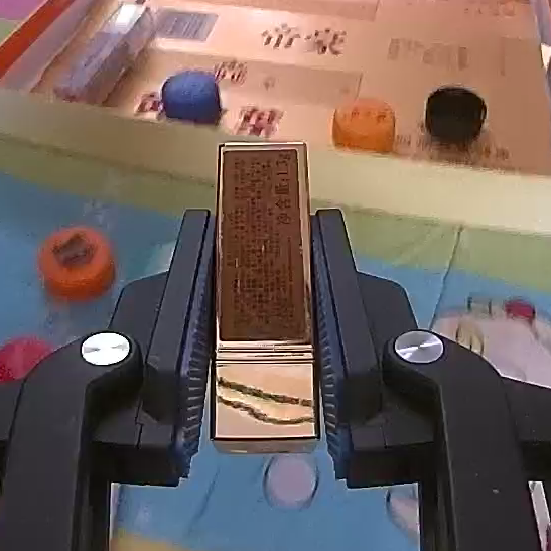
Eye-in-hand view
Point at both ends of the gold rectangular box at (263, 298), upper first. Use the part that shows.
(260, 141) and (266, 452)
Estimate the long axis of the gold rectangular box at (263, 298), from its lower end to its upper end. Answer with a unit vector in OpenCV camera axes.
x=-0.03, y=-0.86, z=0.51
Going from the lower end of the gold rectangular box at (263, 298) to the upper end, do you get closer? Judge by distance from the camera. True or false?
False
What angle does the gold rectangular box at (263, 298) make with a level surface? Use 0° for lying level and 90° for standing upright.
4 deg
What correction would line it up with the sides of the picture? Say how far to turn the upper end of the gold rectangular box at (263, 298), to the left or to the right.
Turn it right by 1 deg
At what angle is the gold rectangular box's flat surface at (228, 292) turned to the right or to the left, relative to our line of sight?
Left by 4 deg
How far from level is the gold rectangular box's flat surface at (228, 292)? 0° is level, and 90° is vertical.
4 deg
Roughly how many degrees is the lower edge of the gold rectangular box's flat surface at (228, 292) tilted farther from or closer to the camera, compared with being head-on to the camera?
Closer by 29 deg
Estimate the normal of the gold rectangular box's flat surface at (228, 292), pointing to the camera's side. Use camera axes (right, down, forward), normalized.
x=0.00, y=-0.51, z=-0.86
